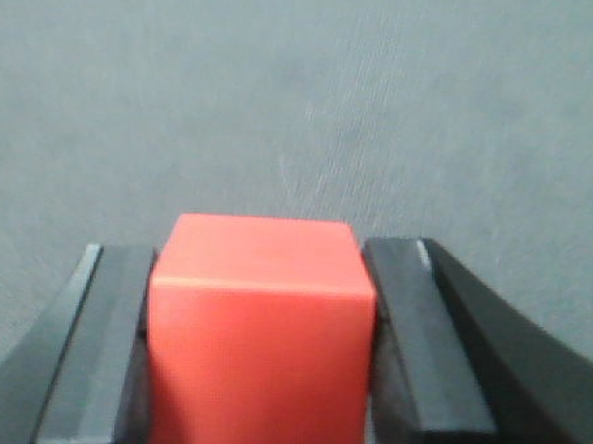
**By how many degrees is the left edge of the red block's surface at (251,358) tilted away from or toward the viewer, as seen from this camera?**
0°.

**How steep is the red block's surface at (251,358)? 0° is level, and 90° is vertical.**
47°.

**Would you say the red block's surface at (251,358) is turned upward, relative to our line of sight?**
No.

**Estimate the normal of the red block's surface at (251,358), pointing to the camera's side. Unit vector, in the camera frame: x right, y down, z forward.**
[0.07, 0.33, -0.94]

